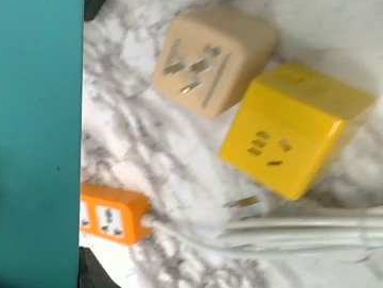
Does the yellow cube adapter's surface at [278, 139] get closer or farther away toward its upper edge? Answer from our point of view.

Closer

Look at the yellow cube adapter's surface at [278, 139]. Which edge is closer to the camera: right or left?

Right

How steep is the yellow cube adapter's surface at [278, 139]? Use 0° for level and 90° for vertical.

0°

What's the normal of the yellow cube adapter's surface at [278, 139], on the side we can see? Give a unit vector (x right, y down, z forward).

x=-0.52, y=0.28, z=-0.80

